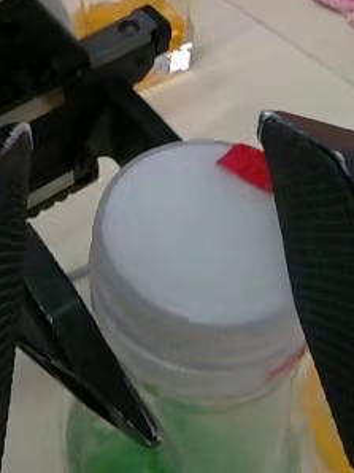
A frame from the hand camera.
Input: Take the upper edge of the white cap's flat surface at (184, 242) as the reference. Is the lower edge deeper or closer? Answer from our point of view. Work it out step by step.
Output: Normal (right, down, forward): (0.11, -0.52, -0.85)
Result: closer
